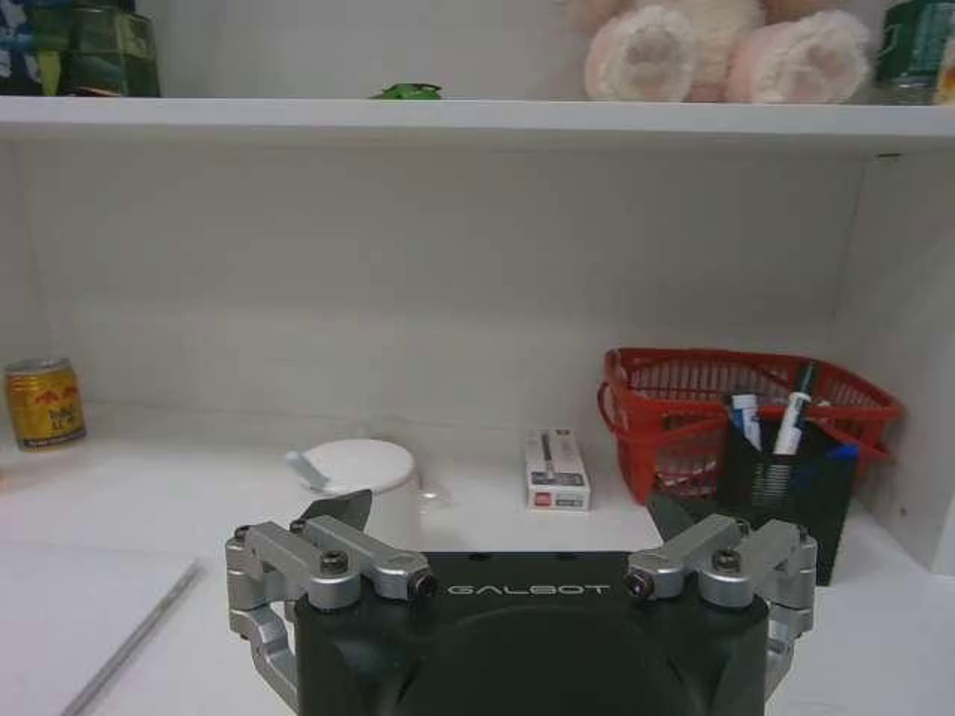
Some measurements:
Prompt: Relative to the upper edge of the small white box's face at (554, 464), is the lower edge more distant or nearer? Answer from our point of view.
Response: Nearer

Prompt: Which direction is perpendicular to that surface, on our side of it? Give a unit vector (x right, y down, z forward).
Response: (0.01, -0.96, -0.29)

